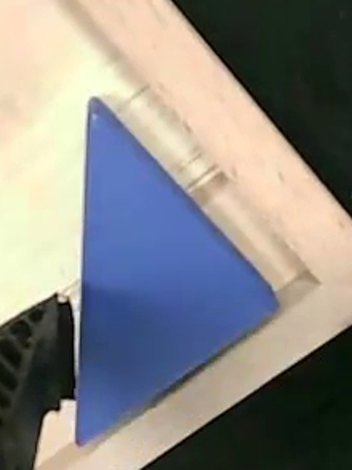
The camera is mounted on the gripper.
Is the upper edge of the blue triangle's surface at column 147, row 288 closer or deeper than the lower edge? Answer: Closer.
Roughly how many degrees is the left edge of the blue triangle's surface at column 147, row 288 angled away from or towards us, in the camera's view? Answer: Towards us by 1°.
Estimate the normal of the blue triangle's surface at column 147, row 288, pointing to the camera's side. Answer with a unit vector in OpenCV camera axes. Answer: (0.05, 0.40, -0.92)
